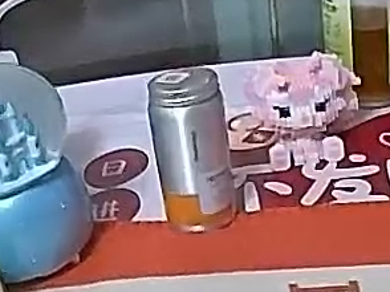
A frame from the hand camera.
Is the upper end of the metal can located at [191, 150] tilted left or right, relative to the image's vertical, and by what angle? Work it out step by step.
Ends: upper [181, 68]; lower [201, 231]
Result: Left by 7 degrees
